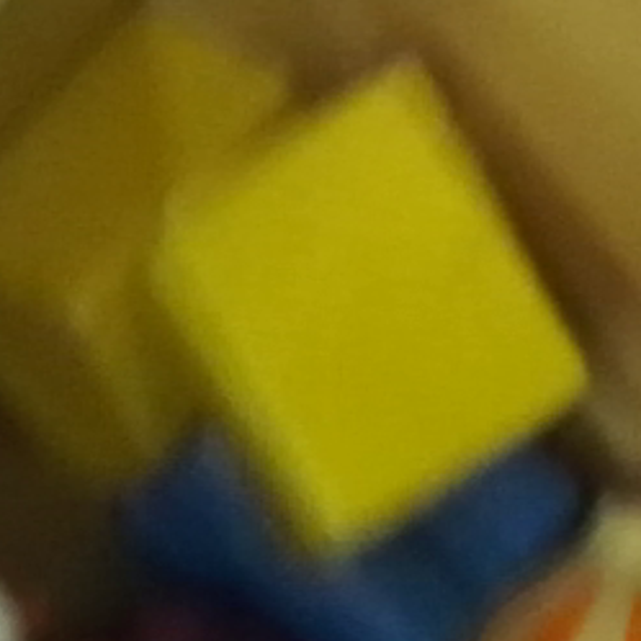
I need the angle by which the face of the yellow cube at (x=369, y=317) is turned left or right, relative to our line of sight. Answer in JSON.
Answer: {"direction": "right", "degrees": 18}
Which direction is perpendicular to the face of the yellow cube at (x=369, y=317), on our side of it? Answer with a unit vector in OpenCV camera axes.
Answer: [0.28, -0.20, -0.94]
